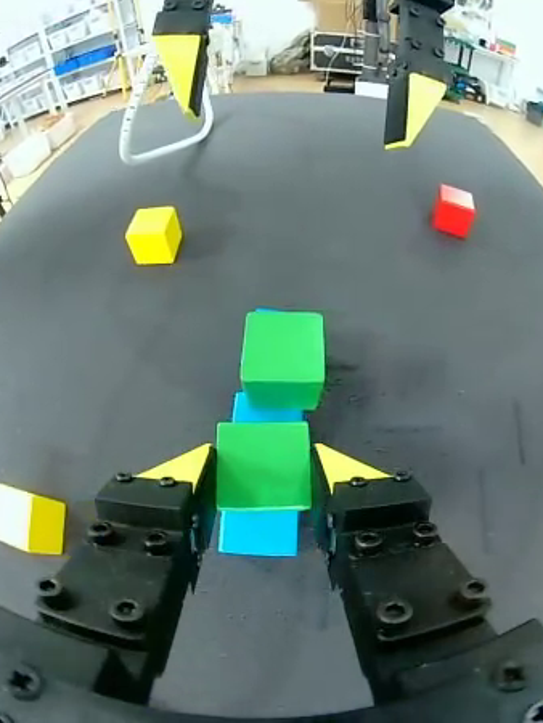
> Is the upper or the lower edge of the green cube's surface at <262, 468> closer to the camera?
Lower.
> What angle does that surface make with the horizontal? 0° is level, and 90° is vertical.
3 deg.
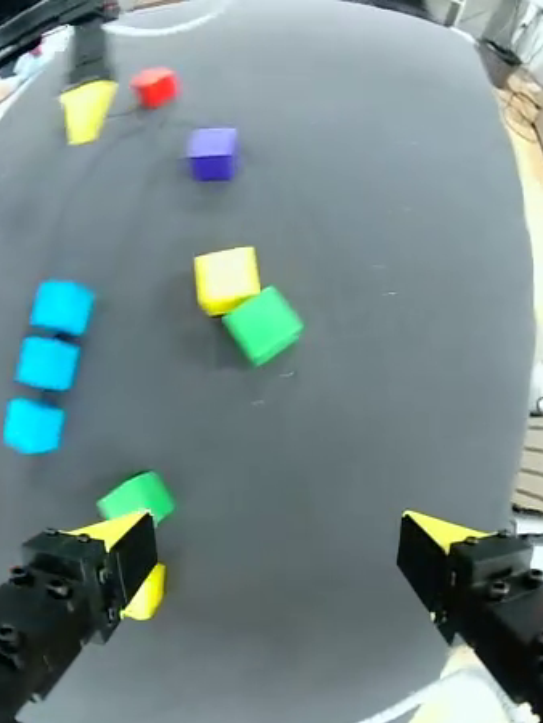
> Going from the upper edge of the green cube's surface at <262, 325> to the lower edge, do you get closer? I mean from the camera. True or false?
True.
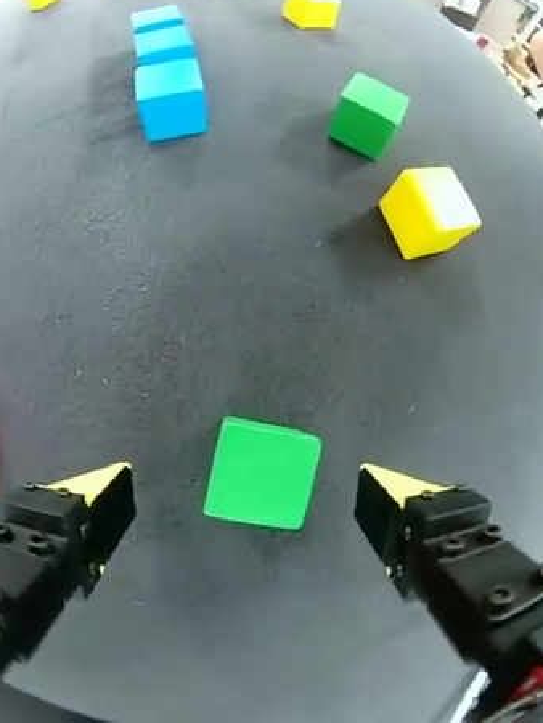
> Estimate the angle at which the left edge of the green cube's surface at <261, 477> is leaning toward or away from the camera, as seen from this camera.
Toward by 5 deg.
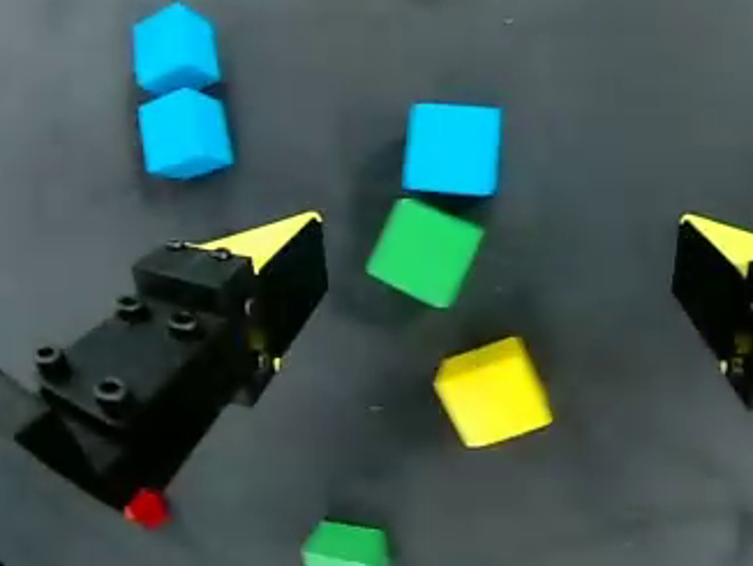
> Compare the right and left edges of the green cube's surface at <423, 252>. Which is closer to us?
Right.
